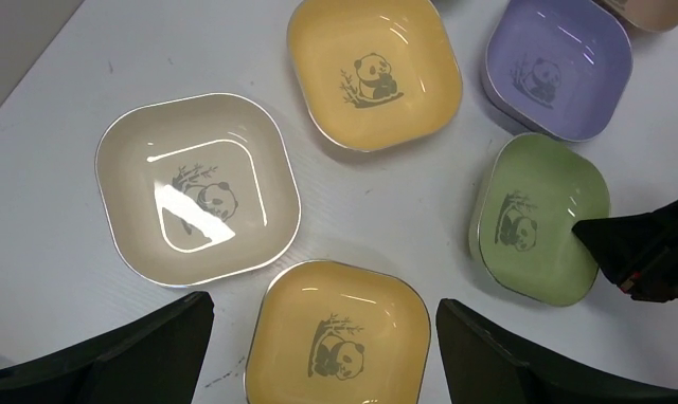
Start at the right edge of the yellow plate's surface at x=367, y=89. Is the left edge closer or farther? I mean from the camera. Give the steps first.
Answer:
Normal (right, down, forward): [0.18, -0.19, -0.96]
Result: closer
